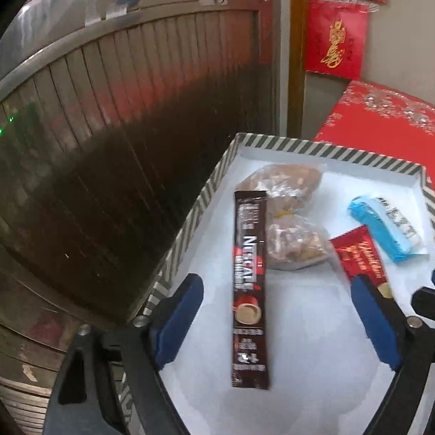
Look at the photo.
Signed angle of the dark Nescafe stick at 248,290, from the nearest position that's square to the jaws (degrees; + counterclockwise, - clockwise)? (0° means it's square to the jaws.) 2
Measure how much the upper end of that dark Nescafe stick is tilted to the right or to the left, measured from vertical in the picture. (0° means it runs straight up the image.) 0 deg
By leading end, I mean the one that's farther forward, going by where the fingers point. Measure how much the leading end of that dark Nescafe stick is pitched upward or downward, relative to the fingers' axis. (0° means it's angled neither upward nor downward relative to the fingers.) 51 deg upward
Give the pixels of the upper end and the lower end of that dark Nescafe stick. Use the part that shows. 251,189 and 250,390
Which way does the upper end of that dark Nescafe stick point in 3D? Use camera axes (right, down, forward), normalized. (0.09, -0.92, 0.39)
